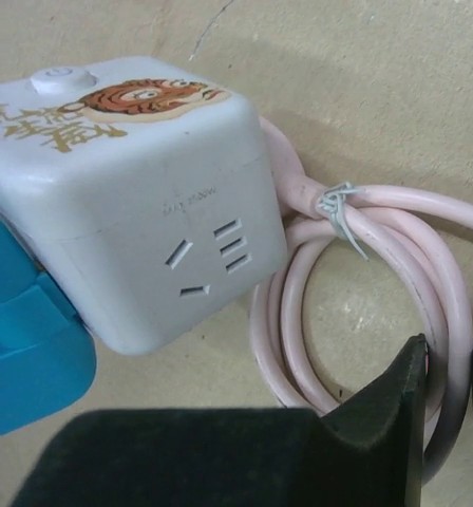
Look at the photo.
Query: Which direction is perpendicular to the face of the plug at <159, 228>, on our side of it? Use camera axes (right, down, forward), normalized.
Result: x=0.50, y=0.37, z=-0.78
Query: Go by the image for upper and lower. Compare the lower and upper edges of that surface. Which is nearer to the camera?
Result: The upper edge
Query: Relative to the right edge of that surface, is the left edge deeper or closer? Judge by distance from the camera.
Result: Closer
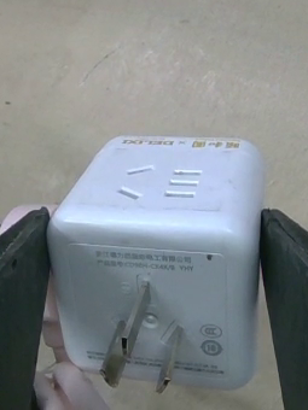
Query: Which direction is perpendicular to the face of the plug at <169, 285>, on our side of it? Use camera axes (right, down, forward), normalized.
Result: x=-0.19, y=0.45, z=-0.87
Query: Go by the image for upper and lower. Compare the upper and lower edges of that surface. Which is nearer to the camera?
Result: The upper edge
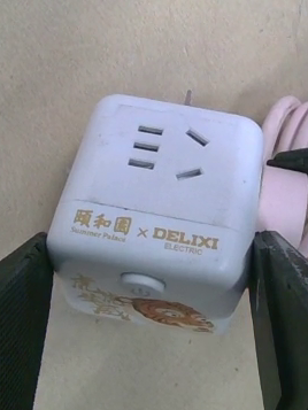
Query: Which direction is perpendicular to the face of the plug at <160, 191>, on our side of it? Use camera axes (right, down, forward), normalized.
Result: x=-0.03, y=-0.51, z=-0.86
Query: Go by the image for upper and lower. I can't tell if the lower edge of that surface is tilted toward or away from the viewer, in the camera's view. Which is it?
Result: Toward the viewer
